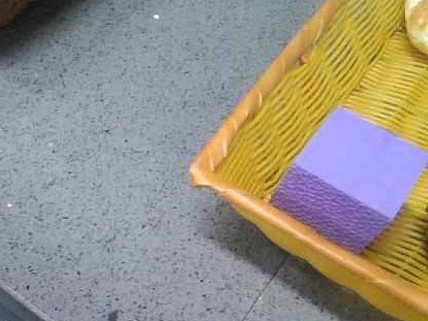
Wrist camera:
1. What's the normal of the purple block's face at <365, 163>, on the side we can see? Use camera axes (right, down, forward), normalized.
(0.23, -0.61, -0.75)
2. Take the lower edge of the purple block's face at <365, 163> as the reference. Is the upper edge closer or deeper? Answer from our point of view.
Deeper.
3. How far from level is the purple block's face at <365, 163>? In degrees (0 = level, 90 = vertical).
4°.
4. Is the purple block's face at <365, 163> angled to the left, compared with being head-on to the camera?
No.
